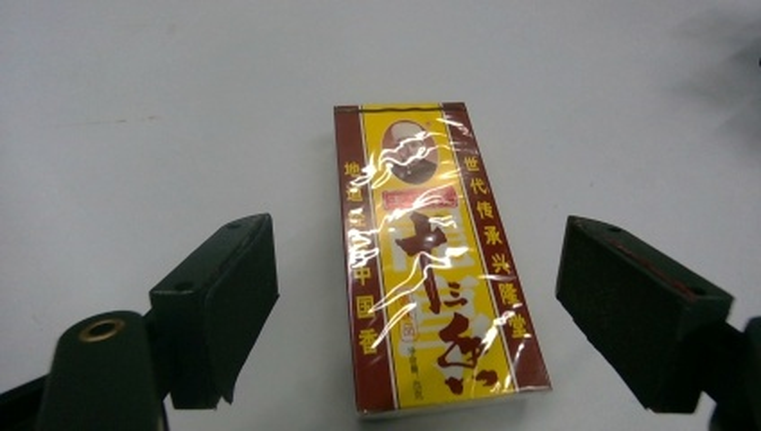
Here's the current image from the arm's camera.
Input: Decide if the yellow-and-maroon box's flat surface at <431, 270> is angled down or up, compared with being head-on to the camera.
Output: Up.
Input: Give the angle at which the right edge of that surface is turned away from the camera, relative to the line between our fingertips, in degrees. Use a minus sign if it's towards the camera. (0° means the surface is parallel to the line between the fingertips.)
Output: 4
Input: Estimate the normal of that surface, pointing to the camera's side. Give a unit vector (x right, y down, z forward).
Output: (0.07, -0.51, -0.86)
